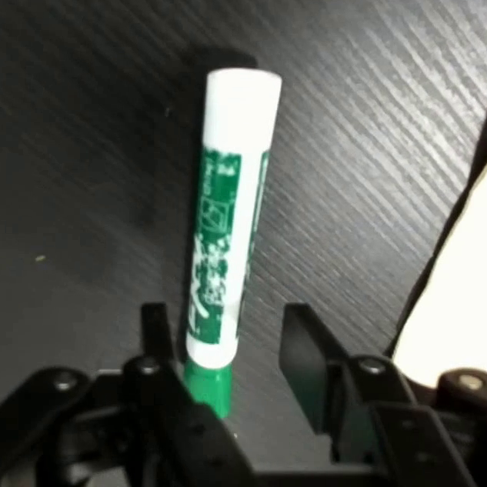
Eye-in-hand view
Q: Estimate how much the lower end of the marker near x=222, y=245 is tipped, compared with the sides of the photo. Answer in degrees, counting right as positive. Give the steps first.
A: Ends: lower x=199, y=413; upper x=246, y=67
Result: -8
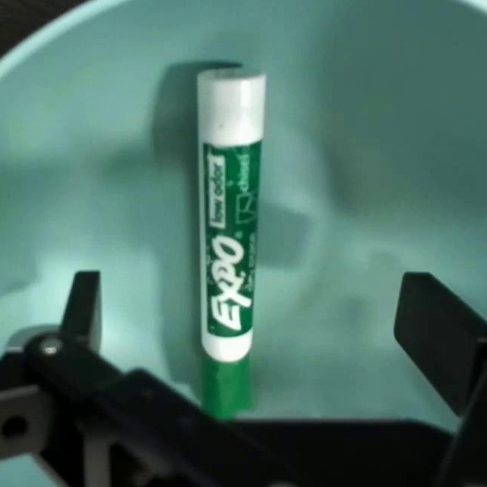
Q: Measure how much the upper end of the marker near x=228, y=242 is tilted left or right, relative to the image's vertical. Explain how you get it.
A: Ends: upper x=232, y=68; lower x=224, y=417
Result: 1 degree right.
